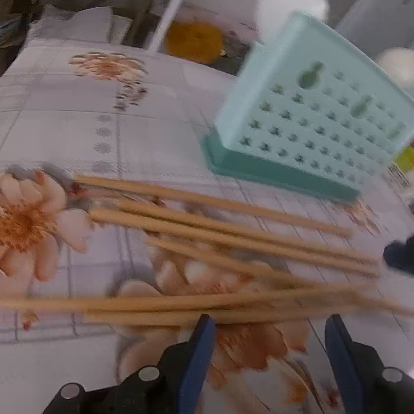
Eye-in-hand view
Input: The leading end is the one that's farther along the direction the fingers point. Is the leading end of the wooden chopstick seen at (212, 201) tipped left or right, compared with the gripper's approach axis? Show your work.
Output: Ends: right (351, 234); left (74, 177)
Axis, left to right (right, down, forward): x=0.93, y=0.18, z=0.33
Fingers: x=0.20, y=-0.09, z=0.98
Result: Right.
